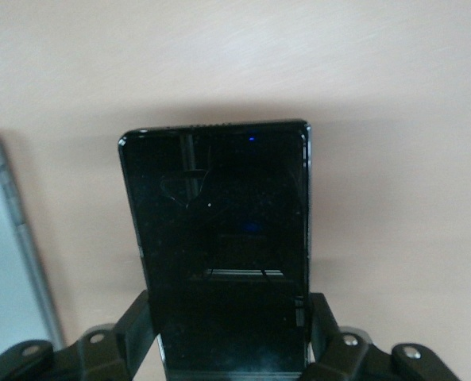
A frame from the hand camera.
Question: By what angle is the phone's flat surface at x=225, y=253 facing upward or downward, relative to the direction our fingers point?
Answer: Down by 12°

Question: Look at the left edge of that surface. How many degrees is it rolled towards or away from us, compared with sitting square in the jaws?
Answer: Away by 3°

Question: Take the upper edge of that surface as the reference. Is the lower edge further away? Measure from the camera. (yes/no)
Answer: Yes

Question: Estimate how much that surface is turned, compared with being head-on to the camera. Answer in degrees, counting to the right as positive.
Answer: -9

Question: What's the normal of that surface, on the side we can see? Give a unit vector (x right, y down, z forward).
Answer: x=-0.11, y=0.31, z=-0.94

